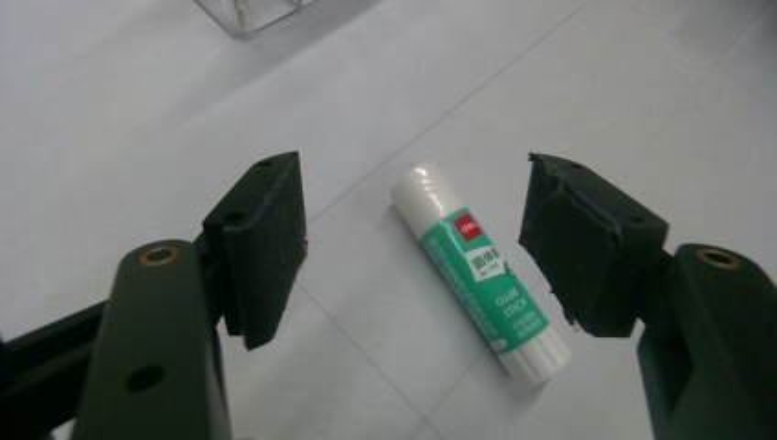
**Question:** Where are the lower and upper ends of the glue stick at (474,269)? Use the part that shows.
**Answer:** (550,377) and (407,173)

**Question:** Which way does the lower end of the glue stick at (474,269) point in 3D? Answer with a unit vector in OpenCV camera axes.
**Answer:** x=0.53, y=0.80, z=-0.27

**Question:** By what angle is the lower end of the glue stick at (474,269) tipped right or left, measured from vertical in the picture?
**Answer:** 35 deg right

